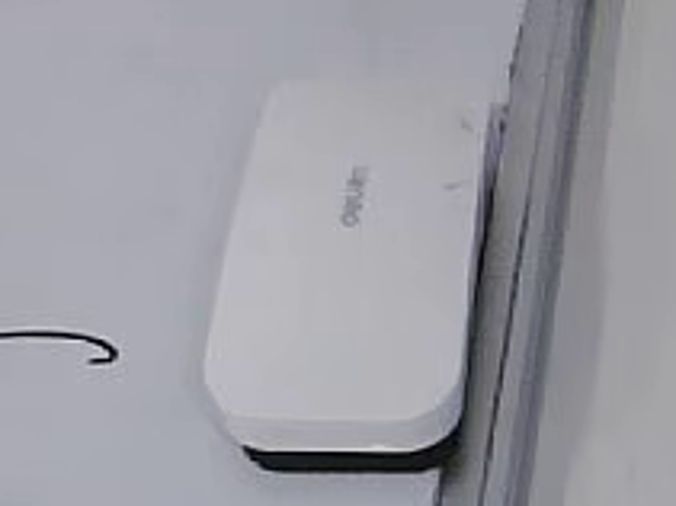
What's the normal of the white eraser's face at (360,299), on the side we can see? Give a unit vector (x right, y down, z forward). x=-0.15, y=-0.71, z=-0.69
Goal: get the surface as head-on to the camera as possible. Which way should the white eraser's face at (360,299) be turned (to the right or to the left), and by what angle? Turn it right by 11 deg.
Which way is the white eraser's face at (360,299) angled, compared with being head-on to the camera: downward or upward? Up.
